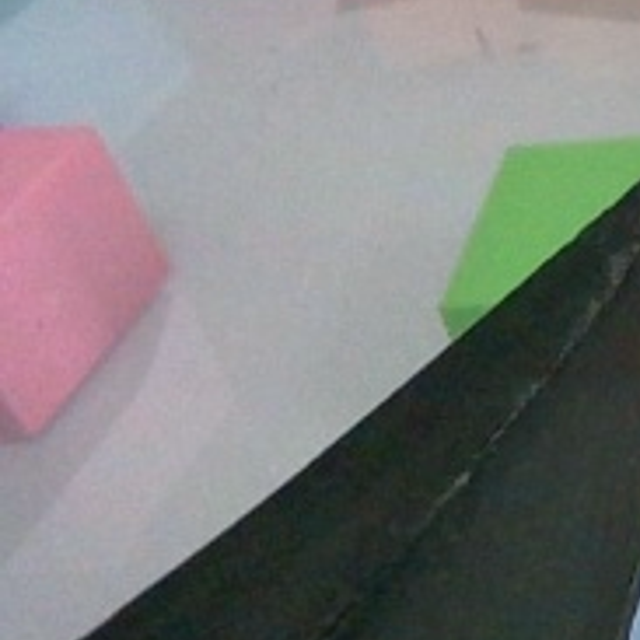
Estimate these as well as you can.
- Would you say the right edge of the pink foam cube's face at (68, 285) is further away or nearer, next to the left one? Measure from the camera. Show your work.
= Normal (right, down, forward): [0.88, 0.07, -0.48]
Result: further away
